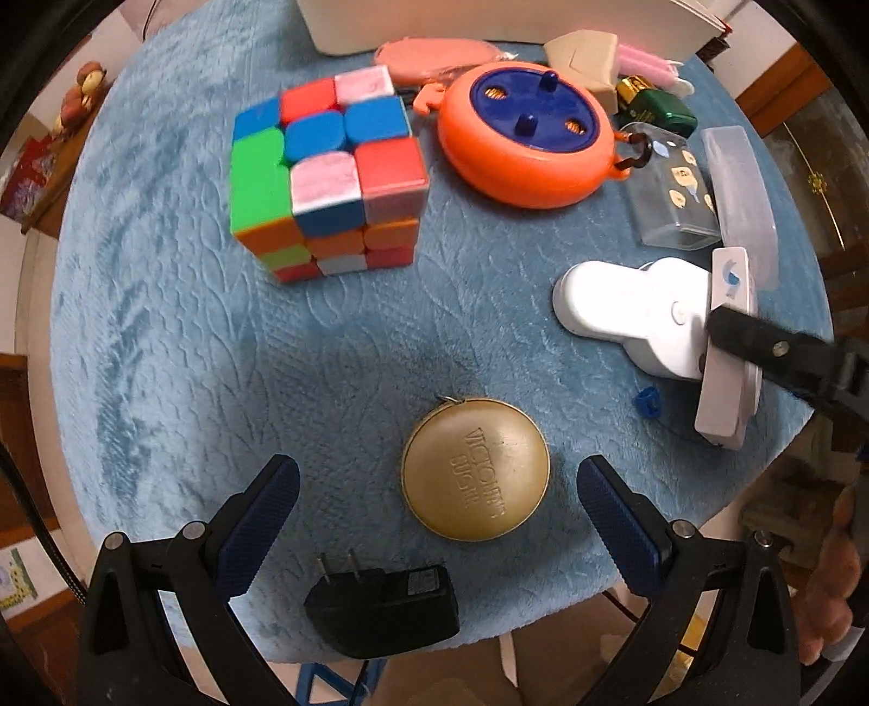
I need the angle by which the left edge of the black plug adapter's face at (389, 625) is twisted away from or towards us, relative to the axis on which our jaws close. 7° towards
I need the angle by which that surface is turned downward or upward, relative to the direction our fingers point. 20° up
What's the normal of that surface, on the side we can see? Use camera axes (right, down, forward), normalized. [0.13, -0.12, -0.99]
